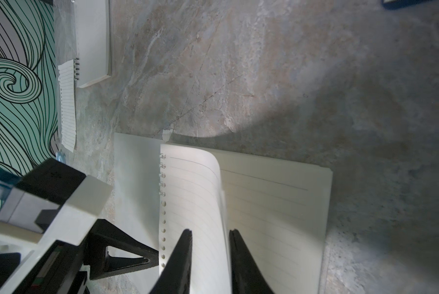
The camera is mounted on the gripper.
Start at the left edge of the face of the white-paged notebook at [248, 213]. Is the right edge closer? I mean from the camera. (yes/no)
yes
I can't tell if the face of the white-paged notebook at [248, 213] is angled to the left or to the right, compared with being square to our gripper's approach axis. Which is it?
left
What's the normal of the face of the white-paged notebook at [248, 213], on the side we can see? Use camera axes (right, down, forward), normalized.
x=-0.50, y=0.06, z=-0.87
